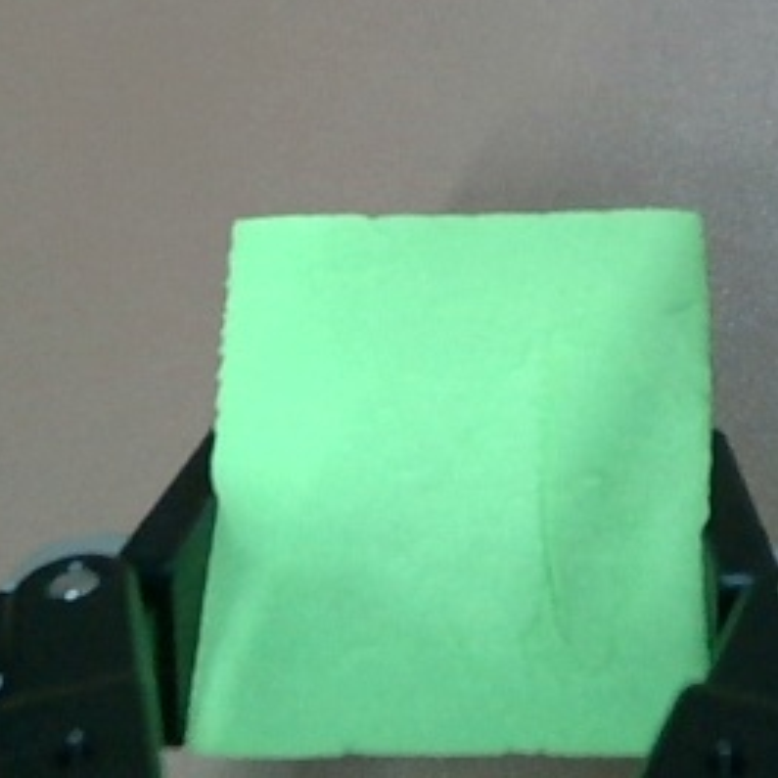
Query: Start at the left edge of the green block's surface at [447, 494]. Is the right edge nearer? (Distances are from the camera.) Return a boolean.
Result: true
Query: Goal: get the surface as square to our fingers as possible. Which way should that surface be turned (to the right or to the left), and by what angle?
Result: turn it 4° right
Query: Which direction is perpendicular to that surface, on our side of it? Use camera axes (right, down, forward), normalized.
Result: (-0.19, -0.17, -0.97)
